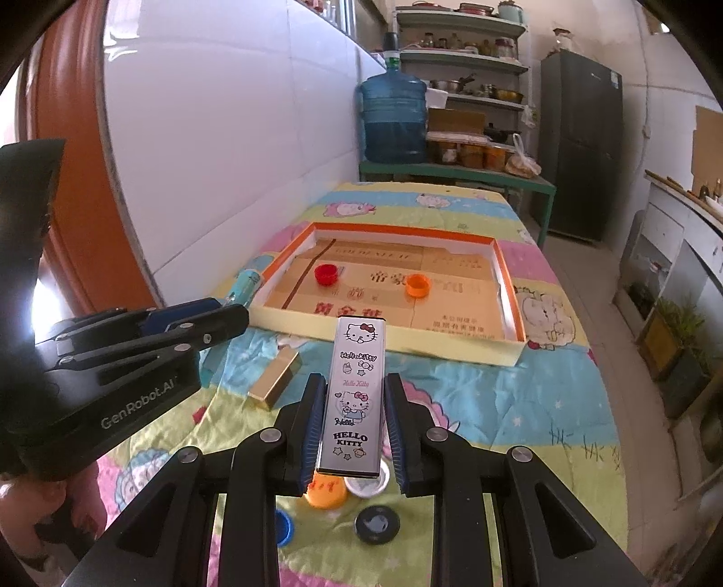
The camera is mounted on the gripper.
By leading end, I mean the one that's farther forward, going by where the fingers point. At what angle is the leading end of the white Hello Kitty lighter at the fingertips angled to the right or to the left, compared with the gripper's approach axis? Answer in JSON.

{"direction": "right", "degrees": 5}

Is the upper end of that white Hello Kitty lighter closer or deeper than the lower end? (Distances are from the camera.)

deeper

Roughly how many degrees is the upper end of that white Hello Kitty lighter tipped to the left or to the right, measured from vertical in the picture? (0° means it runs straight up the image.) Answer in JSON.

{"direction": "right", "degrees": 4}

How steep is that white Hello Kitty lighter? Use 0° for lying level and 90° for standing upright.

11 degrees

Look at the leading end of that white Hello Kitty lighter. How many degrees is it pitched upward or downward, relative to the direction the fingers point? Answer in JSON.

{"direction": "up", "degrees": 36}

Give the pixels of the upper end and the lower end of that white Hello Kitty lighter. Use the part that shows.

x=361, y=317 and x=348, y=476

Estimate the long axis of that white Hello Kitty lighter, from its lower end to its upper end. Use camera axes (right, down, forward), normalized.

[0.06, -0.73, 0.68]

